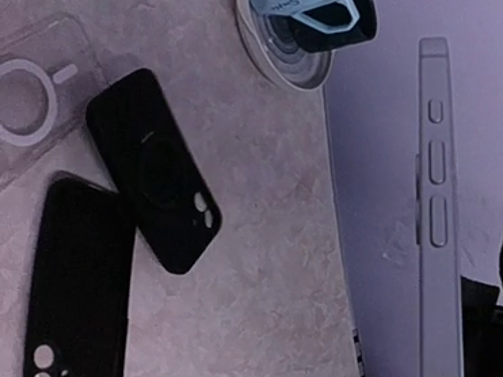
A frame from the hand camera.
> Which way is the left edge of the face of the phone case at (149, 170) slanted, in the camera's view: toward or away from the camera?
Toward the camera.
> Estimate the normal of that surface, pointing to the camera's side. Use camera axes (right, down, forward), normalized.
(0.77, -0.15, -0.62)
